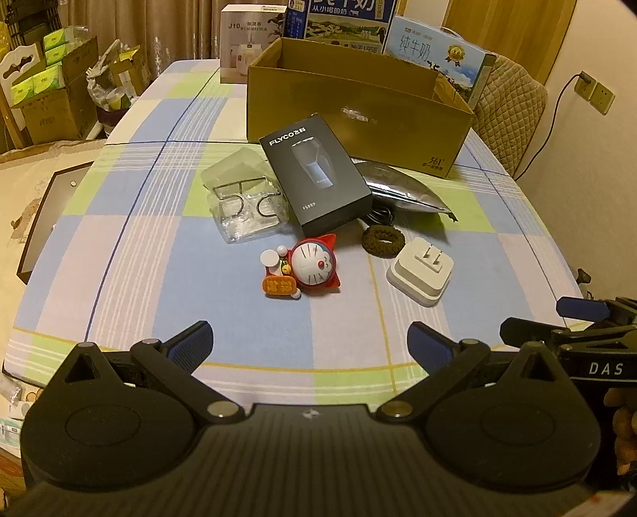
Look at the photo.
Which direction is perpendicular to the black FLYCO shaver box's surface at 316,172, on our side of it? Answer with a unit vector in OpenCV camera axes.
(-0.10, -0.28, -0.95)

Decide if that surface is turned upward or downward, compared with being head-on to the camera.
up

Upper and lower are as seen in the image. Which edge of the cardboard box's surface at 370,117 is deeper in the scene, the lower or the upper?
lower

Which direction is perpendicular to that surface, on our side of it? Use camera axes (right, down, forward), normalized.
(-0.08, 0.82, -0.57)

